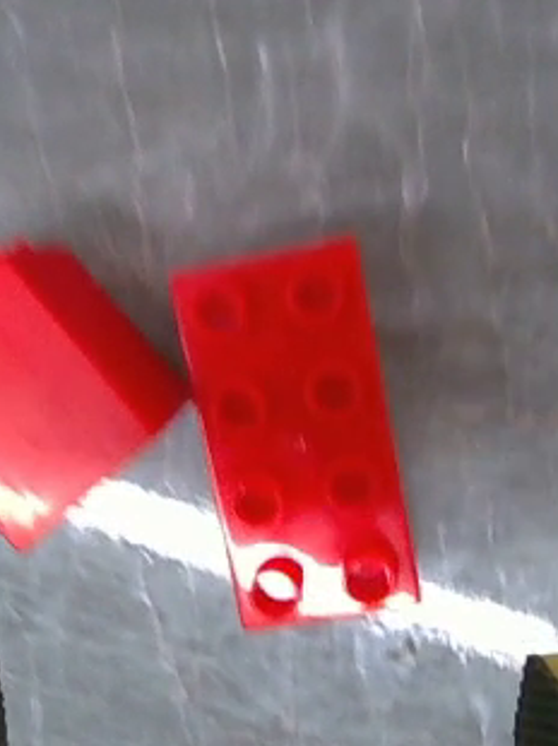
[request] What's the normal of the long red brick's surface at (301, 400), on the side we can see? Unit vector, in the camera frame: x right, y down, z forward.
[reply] x=-0.07, y=0.20, z=-0.98
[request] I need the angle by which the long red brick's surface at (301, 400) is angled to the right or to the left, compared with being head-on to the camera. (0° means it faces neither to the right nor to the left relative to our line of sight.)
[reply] 3° to the left
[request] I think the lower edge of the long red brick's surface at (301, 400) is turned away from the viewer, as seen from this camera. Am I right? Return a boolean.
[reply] true
